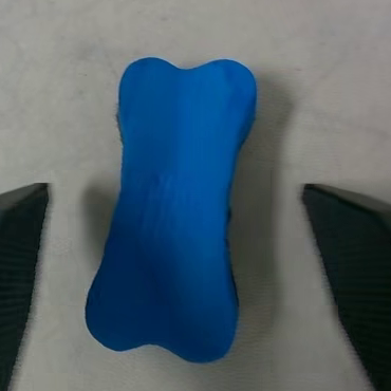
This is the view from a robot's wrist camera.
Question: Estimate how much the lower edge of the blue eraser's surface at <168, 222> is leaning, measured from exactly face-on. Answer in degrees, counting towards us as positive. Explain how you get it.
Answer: Normal (right, down, forward): (0.00, -0.17, -0.98)
Result: 6

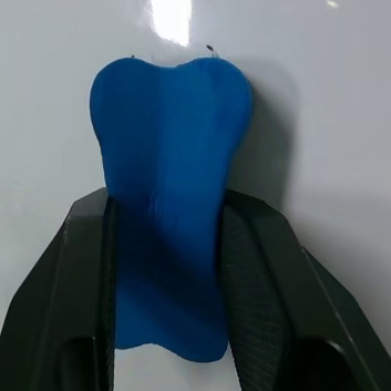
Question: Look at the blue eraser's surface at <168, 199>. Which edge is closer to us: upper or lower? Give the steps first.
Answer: Normal (right, down, forward): (-0.19, 0.19, -0.96)
Result: upper

